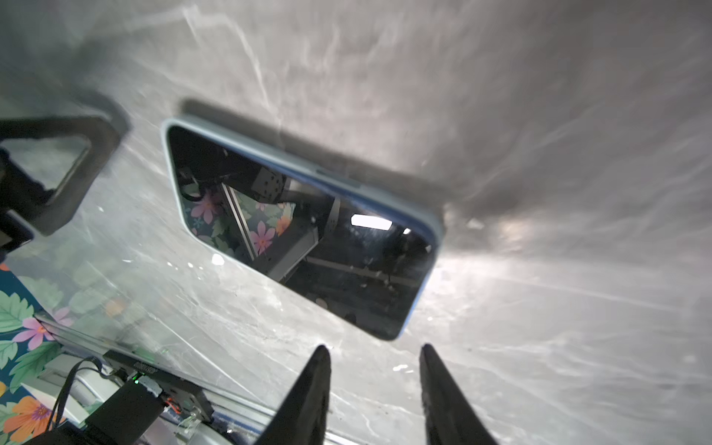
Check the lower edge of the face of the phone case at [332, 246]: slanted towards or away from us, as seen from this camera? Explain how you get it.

Normal (right, down, forward): (-0.33, 0.46, -0.82)
Result: away from us

